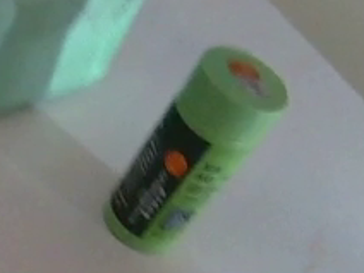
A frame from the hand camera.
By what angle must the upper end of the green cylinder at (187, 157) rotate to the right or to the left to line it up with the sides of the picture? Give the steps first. Ends: upper (262, 62); lower (120, 240)
Result: turn it 38 degrees to the left
